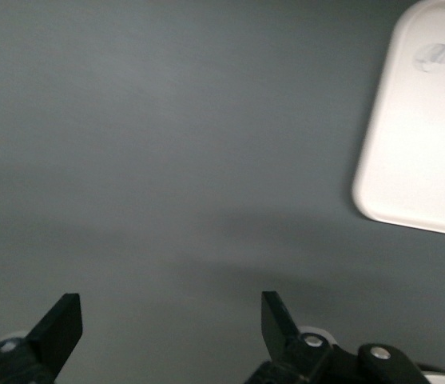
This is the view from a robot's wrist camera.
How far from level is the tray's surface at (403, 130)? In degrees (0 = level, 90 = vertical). 0 degrees
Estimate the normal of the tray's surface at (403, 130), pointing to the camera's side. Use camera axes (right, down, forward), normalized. (-0.01, 0.15, -0.99)
